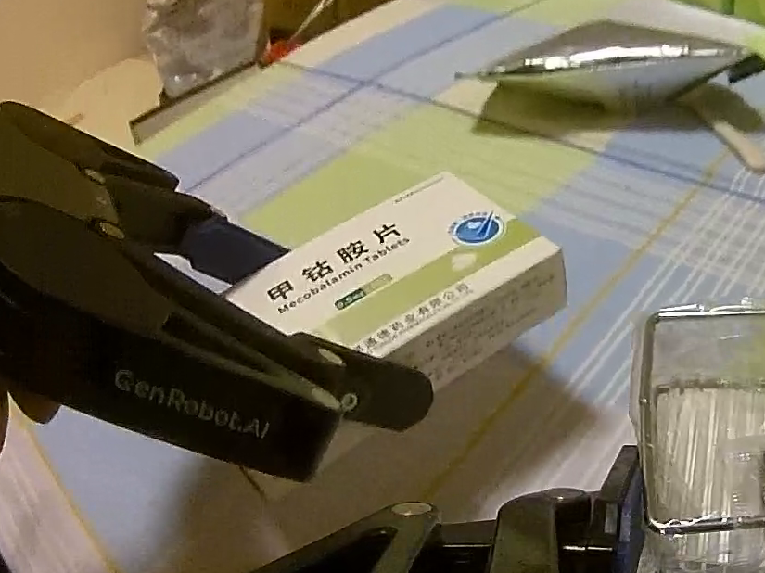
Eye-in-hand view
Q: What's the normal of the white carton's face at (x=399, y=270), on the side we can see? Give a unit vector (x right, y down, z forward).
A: (-0.24, -0.74, -0.63)
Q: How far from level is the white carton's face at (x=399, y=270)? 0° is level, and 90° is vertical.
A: 2 deg
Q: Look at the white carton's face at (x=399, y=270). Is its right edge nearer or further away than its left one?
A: nearer
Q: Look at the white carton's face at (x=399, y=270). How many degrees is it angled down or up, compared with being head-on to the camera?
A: up by 51 deg
